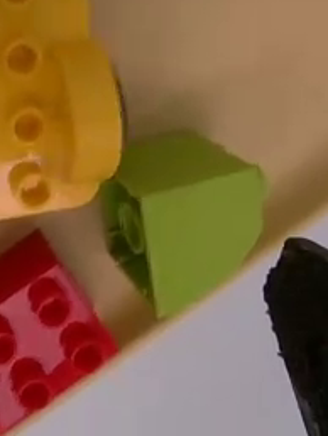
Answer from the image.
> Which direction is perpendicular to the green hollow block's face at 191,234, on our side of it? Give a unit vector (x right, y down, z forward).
(0.42, 0.34, -0.84)
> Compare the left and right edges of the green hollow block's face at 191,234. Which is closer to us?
left
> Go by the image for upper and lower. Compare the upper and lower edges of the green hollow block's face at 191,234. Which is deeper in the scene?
lower
